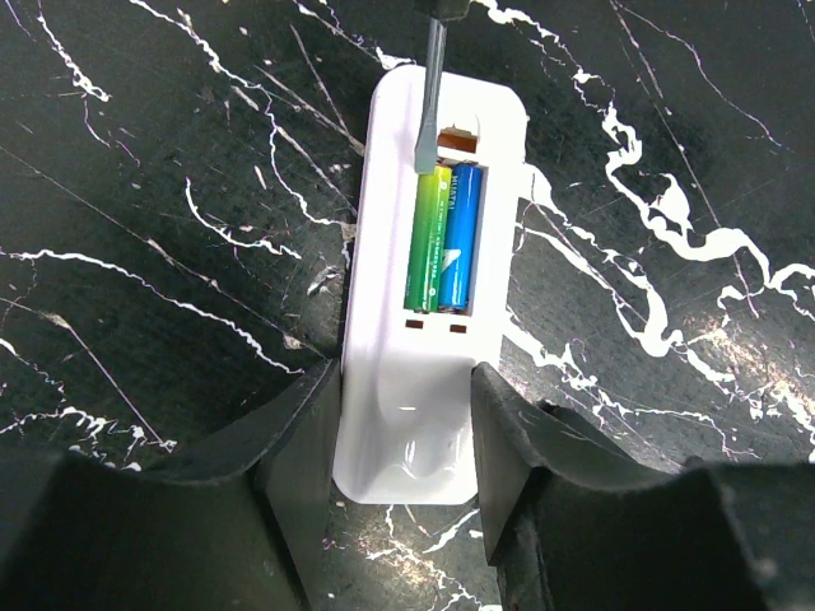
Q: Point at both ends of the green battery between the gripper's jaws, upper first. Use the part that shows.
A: (x=435, y=165) and (x=420, y=310)
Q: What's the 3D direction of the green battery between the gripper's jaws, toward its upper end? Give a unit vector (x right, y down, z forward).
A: [0.11, -0.99, -0.03]
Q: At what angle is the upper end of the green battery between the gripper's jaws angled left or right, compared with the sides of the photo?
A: right by 6 deg
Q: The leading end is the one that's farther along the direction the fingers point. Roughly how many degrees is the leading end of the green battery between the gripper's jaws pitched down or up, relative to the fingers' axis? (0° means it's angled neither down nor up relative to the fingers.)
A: up by 43 deg
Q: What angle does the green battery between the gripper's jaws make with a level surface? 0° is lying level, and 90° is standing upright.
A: 3 deg
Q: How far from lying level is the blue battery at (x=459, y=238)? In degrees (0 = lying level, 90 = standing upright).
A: 2 deg
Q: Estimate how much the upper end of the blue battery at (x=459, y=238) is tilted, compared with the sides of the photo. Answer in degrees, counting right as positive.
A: 7
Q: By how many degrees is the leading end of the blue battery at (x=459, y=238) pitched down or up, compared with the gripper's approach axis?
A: up by 42 deg
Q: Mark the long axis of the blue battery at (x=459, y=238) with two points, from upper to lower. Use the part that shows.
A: (x=468, y=165) and (x=451, y=309)
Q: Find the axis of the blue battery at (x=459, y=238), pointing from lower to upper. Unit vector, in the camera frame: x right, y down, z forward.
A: [0.12, -0.99, -0.01]
